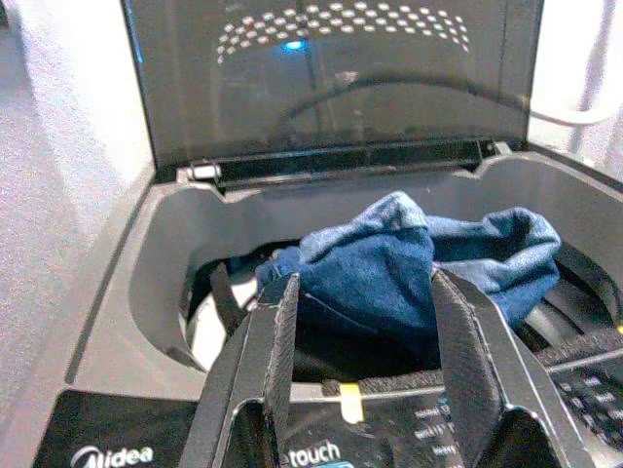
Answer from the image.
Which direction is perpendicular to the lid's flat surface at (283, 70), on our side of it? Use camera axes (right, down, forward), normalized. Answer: [0.19, 0.44, -0.88]
